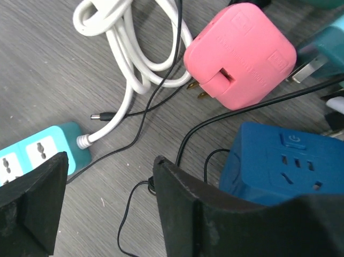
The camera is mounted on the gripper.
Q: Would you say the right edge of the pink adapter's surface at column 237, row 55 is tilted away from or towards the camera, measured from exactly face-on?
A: away
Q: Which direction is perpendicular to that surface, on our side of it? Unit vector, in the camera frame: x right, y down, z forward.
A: x=0.15, y=0.36, z=-0.92
